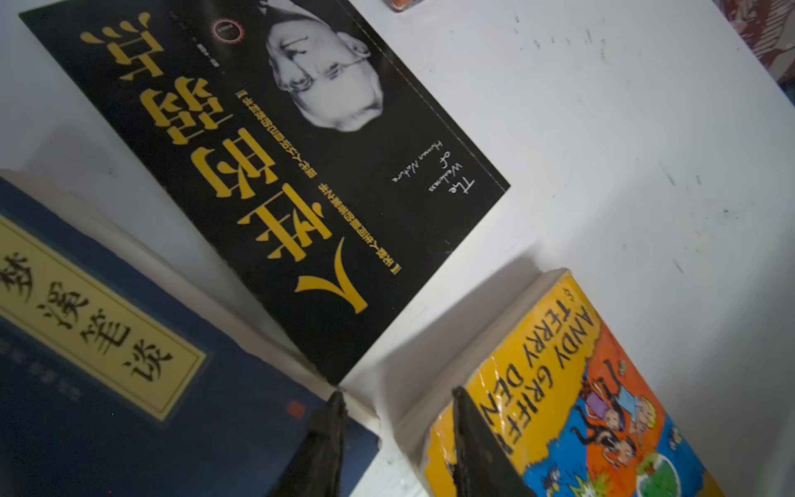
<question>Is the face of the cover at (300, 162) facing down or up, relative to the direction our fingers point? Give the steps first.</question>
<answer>Normal (right, down, forward): x=0.22, y=-0.25, z=-0.94
Fingers: x=-0.01, y=-0.46, z=0.89
Result: up</answer>
